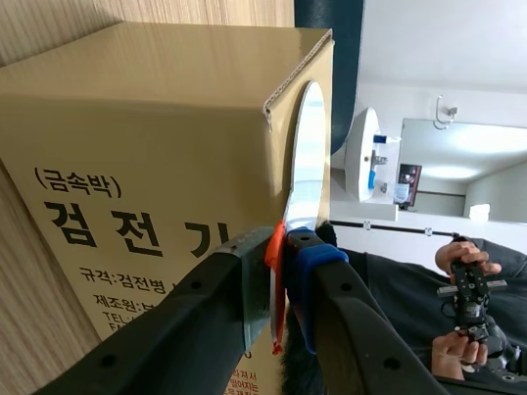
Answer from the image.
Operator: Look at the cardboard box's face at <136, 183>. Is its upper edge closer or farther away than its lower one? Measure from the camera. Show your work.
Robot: Normal (right, down, forward): [-0.32, 0.52, -0.80]
Result: closer
